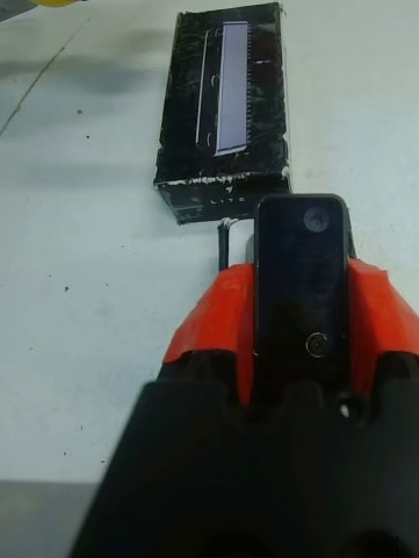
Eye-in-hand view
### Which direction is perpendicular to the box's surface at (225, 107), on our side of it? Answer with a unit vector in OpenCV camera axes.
x=-0.29, y=-0.44, z=-0.85

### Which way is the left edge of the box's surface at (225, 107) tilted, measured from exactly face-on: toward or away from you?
Away from me.

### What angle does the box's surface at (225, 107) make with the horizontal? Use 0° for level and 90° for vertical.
1 degree.

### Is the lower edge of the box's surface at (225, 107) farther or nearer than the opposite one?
Nearer.

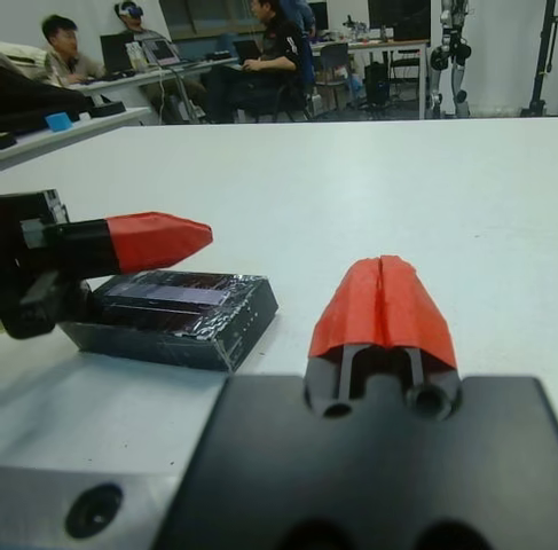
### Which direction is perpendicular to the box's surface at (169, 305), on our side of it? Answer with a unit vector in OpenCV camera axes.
x=-0.26, y=-0.79, z=-0.55

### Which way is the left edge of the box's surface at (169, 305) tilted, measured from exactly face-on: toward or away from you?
Away from me.

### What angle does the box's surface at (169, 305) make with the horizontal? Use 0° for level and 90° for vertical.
4 degrees.

